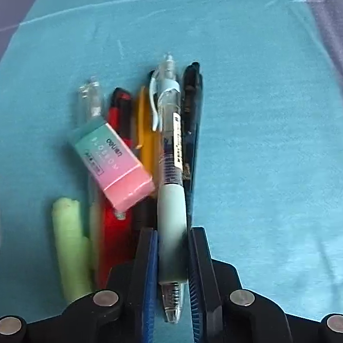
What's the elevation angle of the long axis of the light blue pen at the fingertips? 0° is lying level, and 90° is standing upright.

2 deg.

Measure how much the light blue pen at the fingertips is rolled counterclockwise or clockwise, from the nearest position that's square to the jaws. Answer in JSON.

{"direction": "counterclockwise", "degrees": 3}

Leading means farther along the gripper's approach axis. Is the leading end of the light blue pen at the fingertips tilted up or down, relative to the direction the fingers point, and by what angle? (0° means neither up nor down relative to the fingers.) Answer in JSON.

{"direction": "up", "degrees": 46}

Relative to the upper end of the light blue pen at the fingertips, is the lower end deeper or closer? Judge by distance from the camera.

Closer.

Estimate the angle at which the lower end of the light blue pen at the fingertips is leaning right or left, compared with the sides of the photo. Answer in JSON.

{"direction": "right", "degrees": 3}

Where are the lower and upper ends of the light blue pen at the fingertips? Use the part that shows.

(176, 323) and (164, 54)

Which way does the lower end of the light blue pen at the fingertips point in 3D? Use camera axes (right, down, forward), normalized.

x=0.04, y=0.90, z=-0.44

